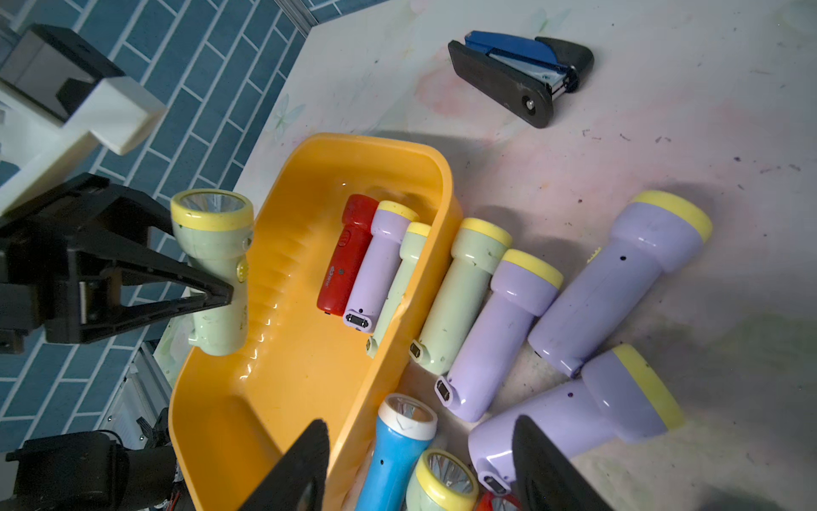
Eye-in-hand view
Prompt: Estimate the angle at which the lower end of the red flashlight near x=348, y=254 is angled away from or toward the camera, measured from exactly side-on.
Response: toward by 6°

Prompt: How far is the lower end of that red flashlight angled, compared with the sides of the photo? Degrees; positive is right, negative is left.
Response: -18

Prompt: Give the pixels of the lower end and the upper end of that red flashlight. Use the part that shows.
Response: x=329, y=314 and x=367, y=196

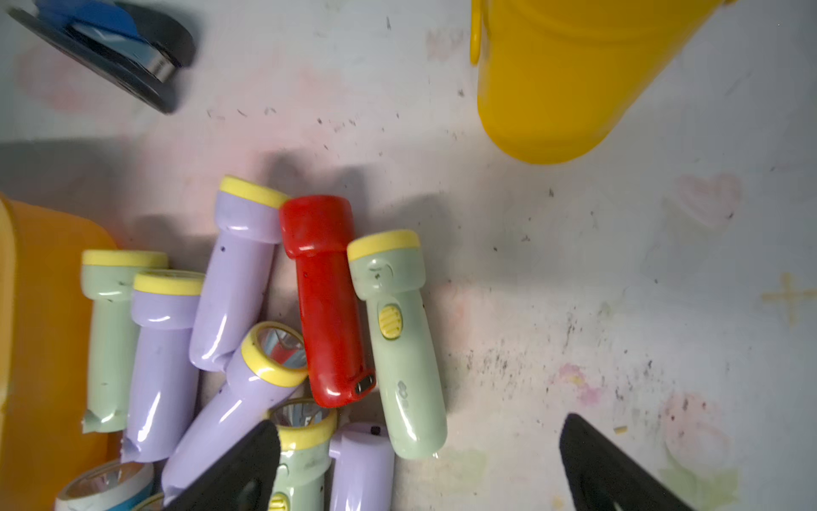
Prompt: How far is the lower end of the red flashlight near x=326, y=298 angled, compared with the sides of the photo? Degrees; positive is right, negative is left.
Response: 9

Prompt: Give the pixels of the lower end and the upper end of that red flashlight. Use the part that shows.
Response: x=342, y=405 and x=310, y=196

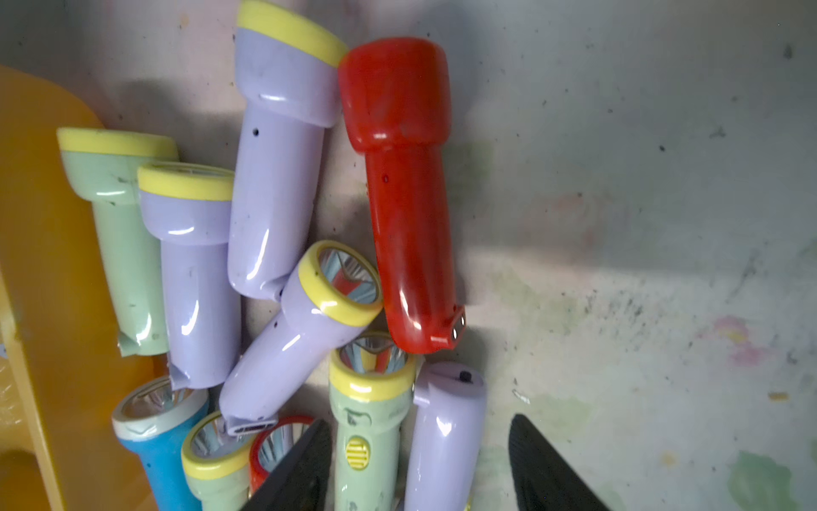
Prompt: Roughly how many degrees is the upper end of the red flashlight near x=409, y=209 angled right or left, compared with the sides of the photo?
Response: left by 7°

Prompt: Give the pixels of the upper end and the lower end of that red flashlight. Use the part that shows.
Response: x=388, y=38 and x=427, y=353

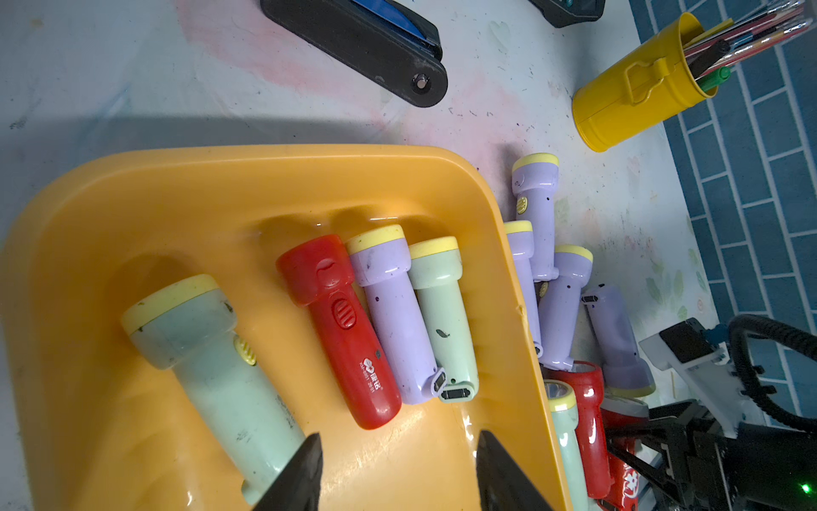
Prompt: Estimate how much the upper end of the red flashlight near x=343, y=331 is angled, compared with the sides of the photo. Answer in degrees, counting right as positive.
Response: -25

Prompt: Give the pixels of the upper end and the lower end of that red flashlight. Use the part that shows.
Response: x=303, y=243 and x=385, y=423

